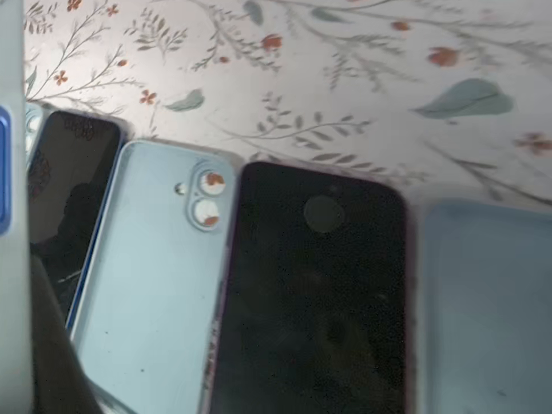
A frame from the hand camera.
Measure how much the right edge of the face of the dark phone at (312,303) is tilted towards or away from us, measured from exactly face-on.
Towards by 1°.
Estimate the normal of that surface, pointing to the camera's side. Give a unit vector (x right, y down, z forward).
(-0.06, -0.19, -0.98)
